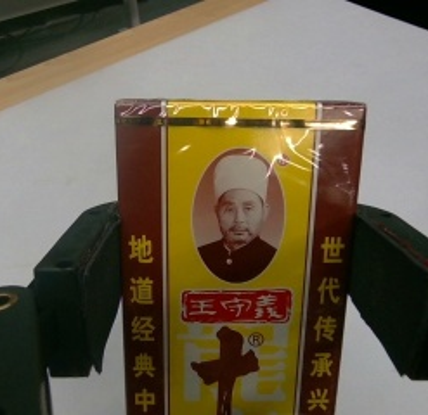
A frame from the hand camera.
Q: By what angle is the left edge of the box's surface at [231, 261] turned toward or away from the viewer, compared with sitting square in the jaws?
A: 0°
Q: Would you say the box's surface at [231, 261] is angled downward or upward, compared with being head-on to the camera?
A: Down
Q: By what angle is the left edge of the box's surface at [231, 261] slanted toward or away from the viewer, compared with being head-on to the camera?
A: Toward by 5°
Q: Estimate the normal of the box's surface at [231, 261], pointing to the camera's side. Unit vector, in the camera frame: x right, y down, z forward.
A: x=0.04, y=0.19, z=-0.98
